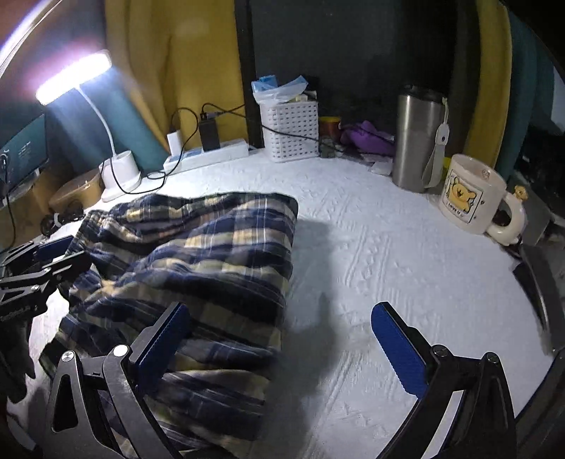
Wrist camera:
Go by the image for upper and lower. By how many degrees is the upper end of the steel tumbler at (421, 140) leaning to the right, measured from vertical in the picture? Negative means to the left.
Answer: 6
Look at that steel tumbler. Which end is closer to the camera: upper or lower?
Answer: Upper
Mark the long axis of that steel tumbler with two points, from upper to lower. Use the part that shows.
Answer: (423, 88) and (413, 192)
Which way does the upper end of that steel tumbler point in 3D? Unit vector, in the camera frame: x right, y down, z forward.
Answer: [-0.14, -0.77, -0.62]
